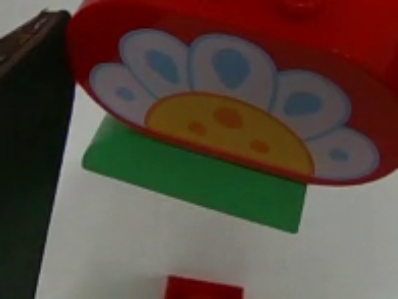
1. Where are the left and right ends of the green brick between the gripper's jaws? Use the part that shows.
(88, 143) and (303, 211)
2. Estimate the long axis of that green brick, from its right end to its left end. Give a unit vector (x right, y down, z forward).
x=-0.95, y=-0.30, z=0.05
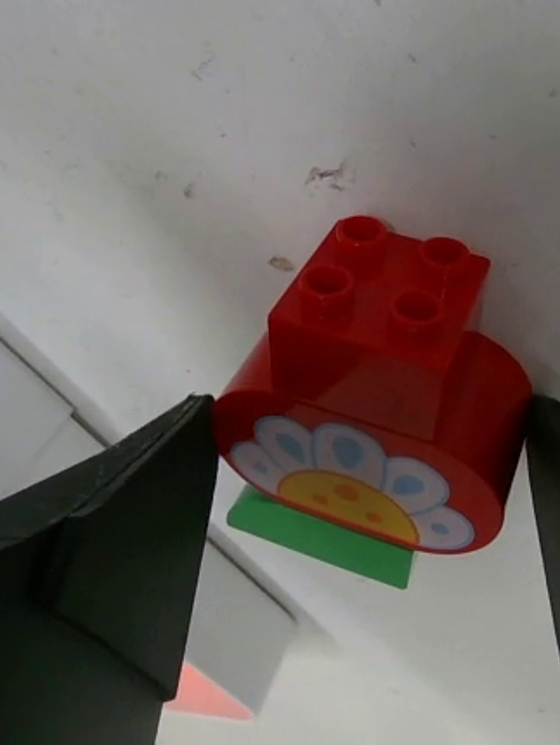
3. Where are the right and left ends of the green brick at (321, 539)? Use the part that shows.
(411, 572) and (231, 506)
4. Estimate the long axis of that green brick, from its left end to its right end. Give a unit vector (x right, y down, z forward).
x=0.89, y=0.29, z=-0.35
